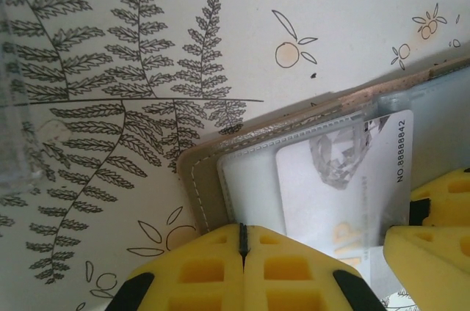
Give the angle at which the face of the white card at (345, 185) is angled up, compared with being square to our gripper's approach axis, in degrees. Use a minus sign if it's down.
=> 10
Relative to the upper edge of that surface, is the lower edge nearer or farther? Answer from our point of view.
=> farther
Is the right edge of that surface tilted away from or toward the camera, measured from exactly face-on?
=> away
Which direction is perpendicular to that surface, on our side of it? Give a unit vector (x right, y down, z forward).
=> [0.28, 0.33, -0.90]
